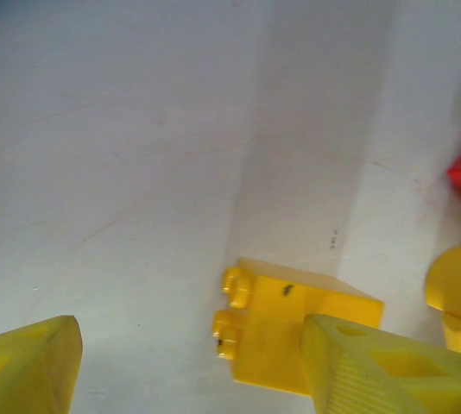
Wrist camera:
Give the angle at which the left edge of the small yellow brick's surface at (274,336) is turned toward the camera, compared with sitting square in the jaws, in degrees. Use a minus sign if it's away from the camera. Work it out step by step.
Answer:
Normal (right, down, forward): (0.07, -0.07, -1.00)
Line between the fingertips: (0.99, -0.02, 0.12)
Result: -3
